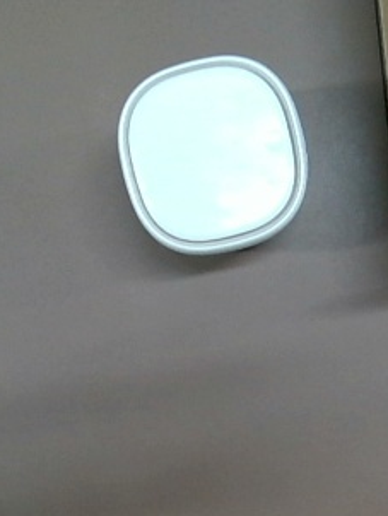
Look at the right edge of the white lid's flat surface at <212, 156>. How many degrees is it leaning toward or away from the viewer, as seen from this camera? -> 2 degrees toward the viewer.
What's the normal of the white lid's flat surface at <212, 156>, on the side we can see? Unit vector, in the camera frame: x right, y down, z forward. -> (-0.07, -0.01, -1.00)
